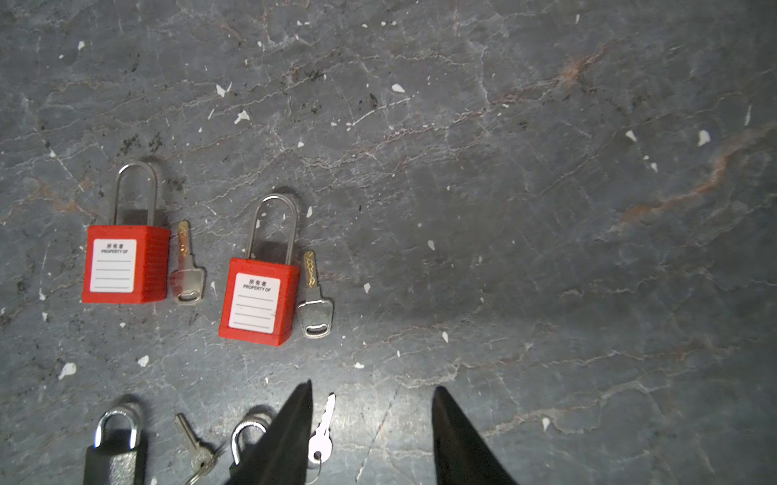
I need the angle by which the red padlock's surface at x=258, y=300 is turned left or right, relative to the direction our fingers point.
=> Left by 2°
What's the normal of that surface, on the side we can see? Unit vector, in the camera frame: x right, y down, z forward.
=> [0.04, -0.08, -1.00]
